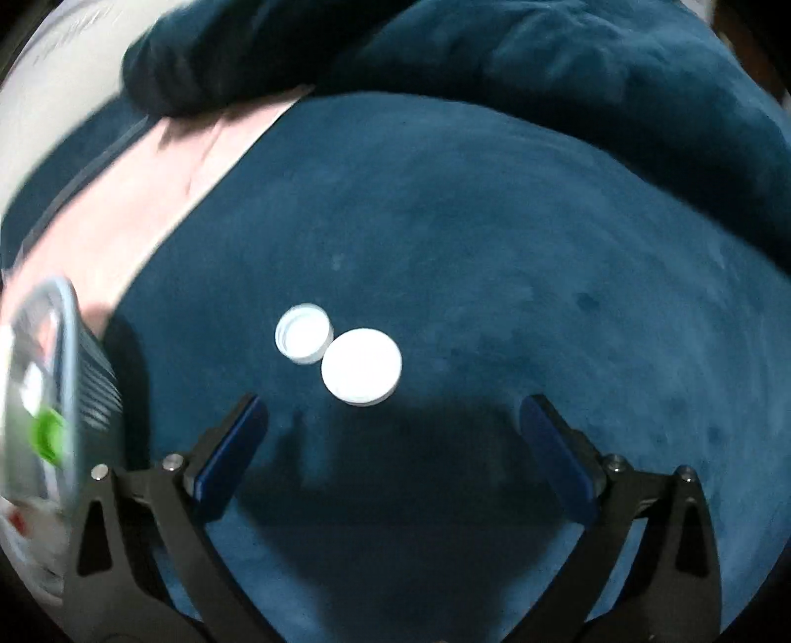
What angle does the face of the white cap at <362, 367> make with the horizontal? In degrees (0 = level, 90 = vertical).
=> 5 degrees
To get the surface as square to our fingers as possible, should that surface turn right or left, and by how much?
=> Turn it right by 1 degree
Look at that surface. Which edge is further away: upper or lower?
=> Upper
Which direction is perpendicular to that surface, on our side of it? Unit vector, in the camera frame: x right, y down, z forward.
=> x=0.01, y=-0.42, z=-0.91
